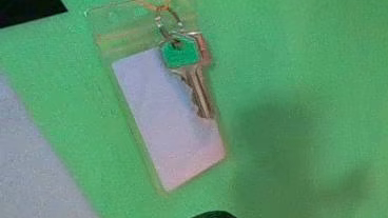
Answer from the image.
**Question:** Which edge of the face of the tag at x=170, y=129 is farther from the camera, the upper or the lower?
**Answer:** the lower edge

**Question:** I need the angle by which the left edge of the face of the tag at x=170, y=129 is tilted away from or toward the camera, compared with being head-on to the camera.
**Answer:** toward the camera by 27 deg

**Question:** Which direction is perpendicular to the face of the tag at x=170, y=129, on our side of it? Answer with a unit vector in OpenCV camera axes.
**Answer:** [0.48, 0.16, -0.86]

